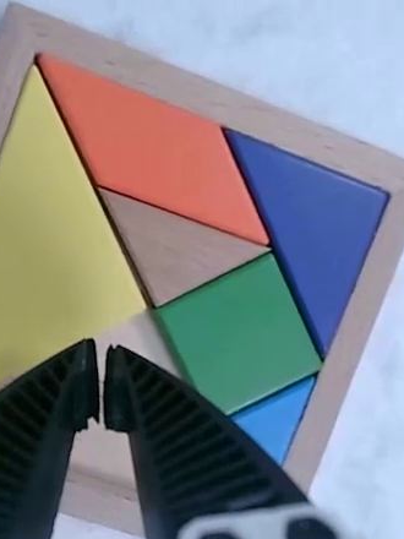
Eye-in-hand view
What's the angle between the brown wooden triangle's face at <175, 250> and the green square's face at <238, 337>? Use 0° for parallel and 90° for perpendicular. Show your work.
Normal (right, down, forward): (0.20, -0.01, -0.98)
Other normal: (0.22, 0.00, -0.98)
Result: 1 degree

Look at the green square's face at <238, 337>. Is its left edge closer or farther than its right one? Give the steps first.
Normal (right, down, forward): (0.22, 0.00, -0.98)
Result: closer

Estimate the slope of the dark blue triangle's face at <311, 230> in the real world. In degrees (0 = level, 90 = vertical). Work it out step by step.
Normal (right, down, forward): (0.22, -0.01, -0.97)
Up: (0.18, 0.00, -0.98)
Result: 3 degrees

